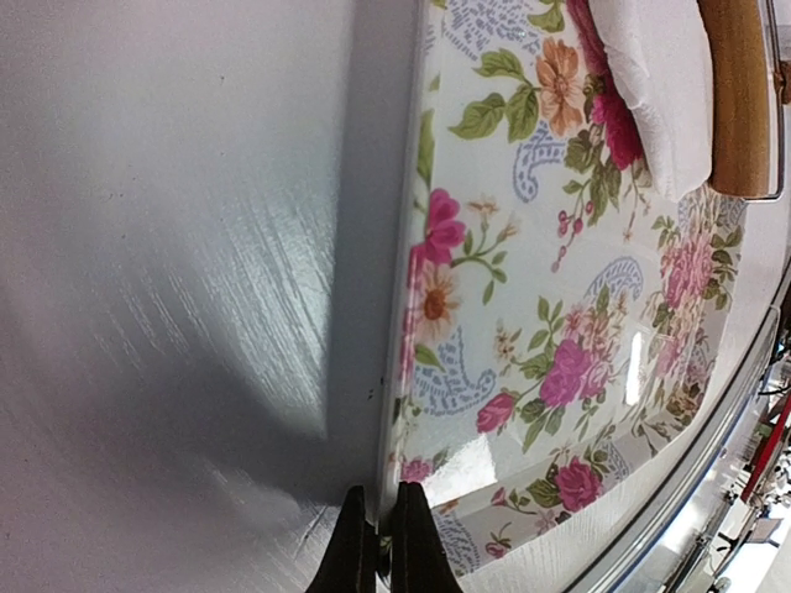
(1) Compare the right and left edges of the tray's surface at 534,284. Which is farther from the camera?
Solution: the right edge
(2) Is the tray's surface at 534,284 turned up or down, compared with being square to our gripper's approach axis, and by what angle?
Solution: up by 7 degrees
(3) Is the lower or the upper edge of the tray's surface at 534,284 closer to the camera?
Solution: the upper edge
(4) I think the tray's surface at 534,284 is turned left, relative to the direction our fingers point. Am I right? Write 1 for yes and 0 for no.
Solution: 0
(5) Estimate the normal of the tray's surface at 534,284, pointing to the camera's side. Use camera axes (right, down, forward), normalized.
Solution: [0.49, 0.29, -0.83]
